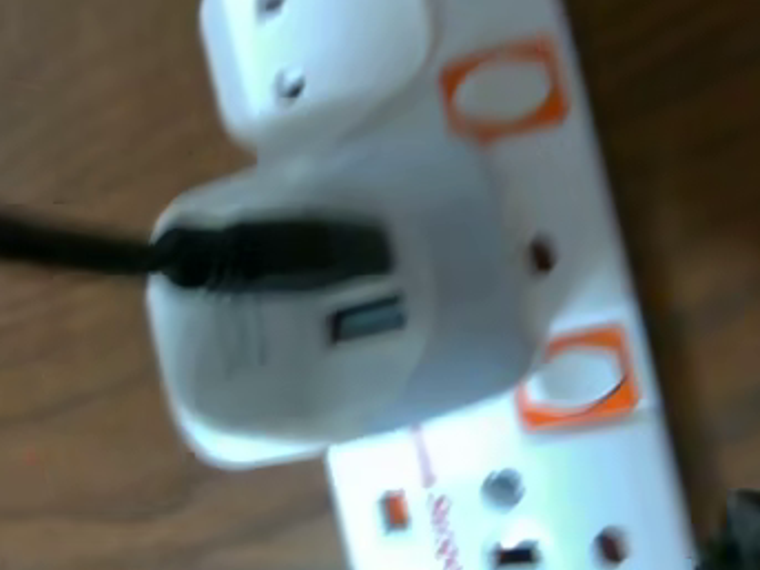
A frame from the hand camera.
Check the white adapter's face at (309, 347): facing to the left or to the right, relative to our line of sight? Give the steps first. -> Normal (right, down, forward): [-0.39, 0.07, -0.92]
Result: left
